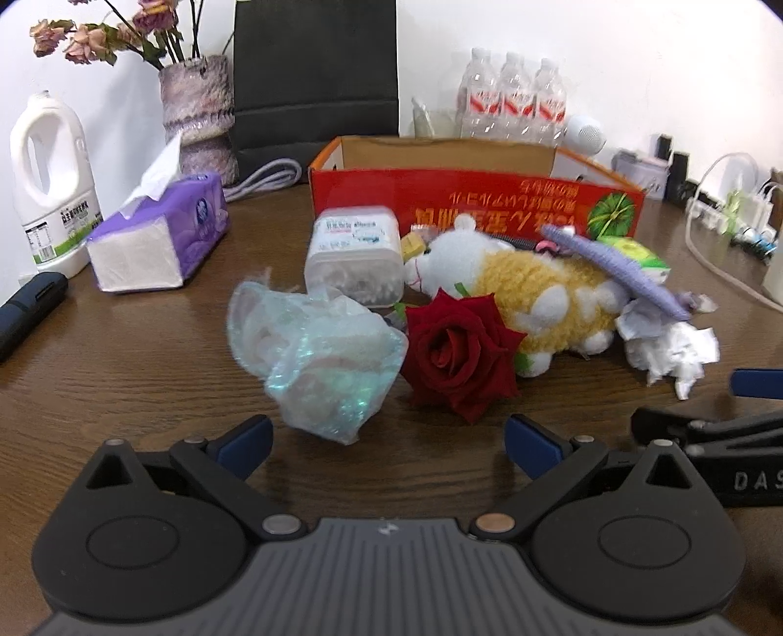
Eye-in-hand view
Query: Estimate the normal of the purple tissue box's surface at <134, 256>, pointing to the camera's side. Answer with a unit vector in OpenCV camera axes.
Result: (0.08, 0.58, -0.81)
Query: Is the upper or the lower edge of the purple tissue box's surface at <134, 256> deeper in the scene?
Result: lower
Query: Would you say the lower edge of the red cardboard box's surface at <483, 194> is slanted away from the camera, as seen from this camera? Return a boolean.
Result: true
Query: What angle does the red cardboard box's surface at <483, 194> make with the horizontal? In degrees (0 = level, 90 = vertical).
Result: 90°
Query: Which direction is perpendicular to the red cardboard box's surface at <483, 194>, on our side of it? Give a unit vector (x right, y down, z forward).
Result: (0.04, 0.59, -0.81)
